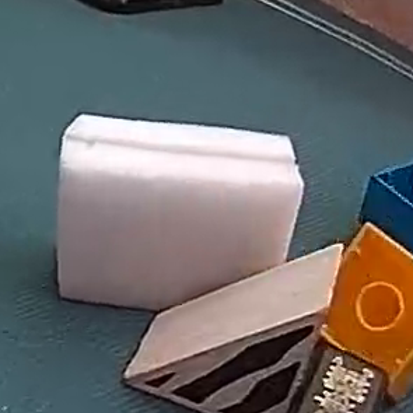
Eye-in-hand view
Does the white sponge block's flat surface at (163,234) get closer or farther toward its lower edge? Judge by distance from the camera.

farther

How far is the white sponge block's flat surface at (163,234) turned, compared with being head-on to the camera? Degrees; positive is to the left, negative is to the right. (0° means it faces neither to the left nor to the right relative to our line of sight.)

0

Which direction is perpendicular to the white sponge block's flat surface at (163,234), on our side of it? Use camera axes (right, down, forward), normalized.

(0.04, 0.52, -0.85)

